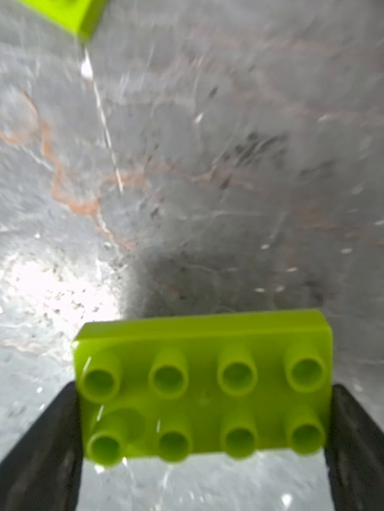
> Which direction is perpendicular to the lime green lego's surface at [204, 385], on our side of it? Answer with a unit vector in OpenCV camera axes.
[-0.07, 0.20, -0.98]
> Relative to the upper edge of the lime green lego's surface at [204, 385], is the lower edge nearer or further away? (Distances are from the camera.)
further away
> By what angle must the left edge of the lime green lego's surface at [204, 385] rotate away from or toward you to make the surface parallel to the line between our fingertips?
turn it toward me by 2 degrees
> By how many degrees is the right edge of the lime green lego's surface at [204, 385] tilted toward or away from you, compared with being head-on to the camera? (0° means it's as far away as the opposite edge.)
toward me by 2 degrees
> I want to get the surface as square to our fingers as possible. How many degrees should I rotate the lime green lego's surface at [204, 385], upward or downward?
turn it downward by 23 degrees
